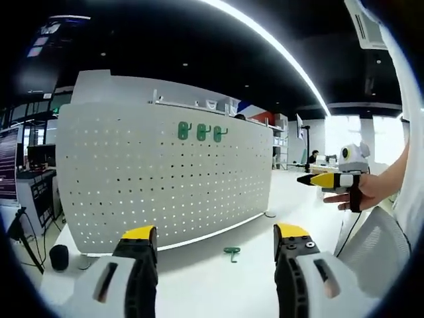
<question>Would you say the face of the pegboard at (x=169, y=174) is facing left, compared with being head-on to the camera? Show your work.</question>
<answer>Normal (right, down, forward): [0.56, 0.07, -0.82]
Result: No.</answer>
